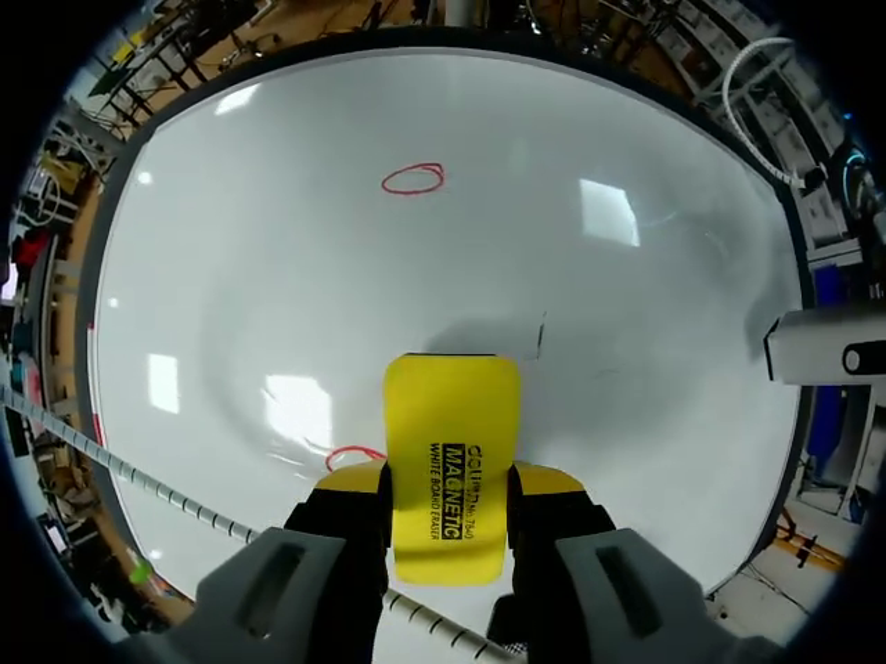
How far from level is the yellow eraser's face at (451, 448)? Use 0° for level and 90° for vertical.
4°

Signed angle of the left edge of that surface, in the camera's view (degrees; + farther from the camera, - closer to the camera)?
0

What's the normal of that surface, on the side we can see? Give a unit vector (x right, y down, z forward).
[-0.03, -0.11, -0.99]

